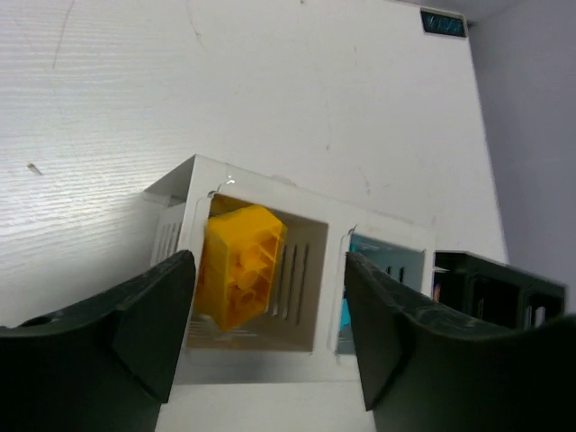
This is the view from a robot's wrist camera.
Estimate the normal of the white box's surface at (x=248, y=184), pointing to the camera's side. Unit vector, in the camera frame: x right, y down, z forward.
x=0.54, y=-0.07, z=-0.84
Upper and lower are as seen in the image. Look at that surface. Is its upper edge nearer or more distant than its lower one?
More distant
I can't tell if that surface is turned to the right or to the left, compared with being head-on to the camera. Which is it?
To the right
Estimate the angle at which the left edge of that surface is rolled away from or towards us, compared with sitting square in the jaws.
Towards us by 32 deg
